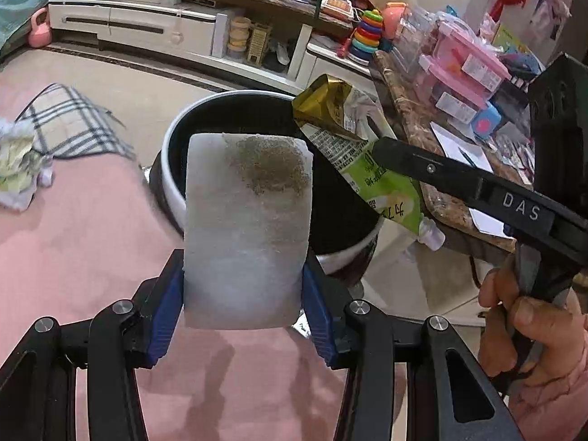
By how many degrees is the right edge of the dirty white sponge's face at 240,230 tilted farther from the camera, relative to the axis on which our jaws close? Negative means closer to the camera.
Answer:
1
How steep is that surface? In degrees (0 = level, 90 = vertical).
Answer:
45°
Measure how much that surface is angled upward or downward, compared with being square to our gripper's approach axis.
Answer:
11° up
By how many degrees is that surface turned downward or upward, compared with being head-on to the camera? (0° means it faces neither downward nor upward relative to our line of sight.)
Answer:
13° down
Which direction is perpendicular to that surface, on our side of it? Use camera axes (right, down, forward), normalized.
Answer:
[0.22, 0.19, -0.96]
